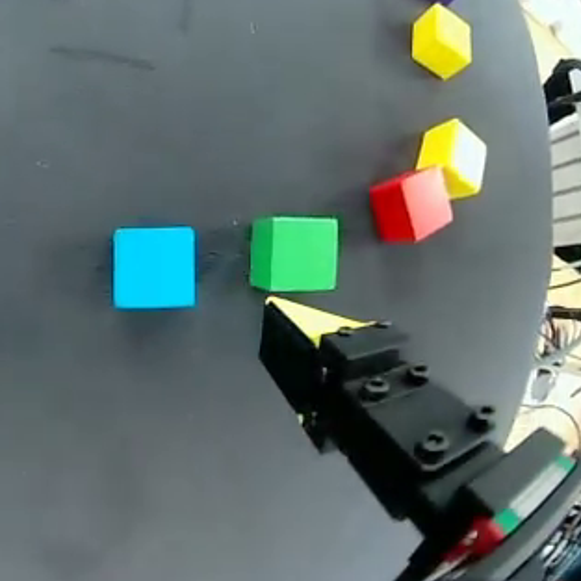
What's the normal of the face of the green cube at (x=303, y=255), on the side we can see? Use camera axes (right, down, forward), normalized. [0.37, 0.09, -0.92]
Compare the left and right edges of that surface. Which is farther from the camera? the right edge
